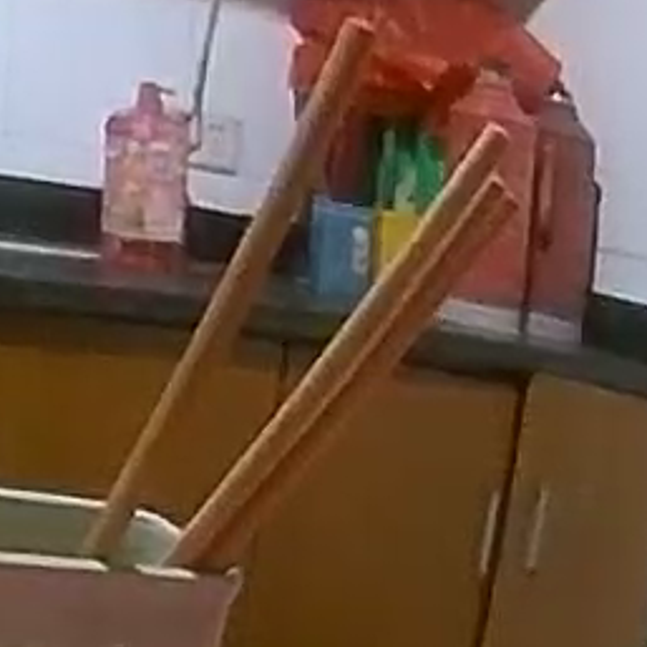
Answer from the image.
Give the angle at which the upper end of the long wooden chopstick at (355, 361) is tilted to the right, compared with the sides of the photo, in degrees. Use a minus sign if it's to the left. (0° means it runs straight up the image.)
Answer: 38
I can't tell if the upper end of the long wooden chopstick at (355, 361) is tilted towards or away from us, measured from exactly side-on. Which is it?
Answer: Towards.
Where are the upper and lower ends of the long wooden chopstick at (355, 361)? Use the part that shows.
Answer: (514, 146) and (184, 571)
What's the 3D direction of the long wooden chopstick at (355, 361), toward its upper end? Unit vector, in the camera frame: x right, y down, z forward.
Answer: x=0.63, y=-0.77, z=-0.14
